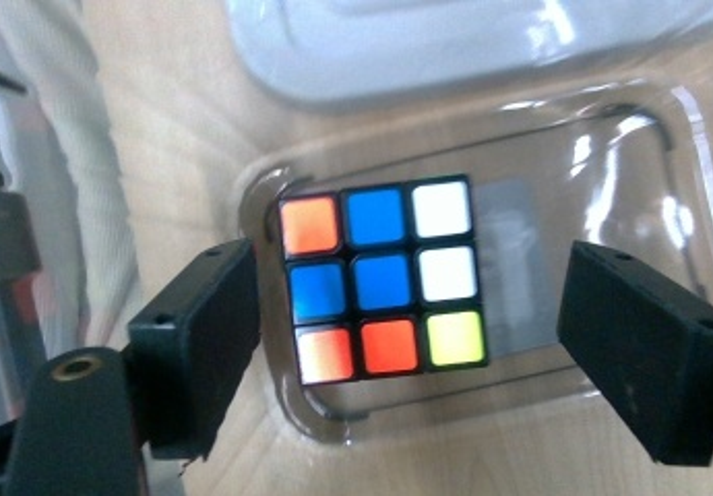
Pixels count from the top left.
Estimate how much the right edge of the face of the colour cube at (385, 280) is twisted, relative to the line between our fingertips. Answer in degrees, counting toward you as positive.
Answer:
3
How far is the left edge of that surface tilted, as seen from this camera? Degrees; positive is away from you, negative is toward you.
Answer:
0
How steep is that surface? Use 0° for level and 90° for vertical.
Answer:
2°.
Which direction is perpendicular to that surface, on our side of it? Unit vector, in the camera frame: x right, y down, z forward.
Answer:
[-0.07, 0.03, -1.00]
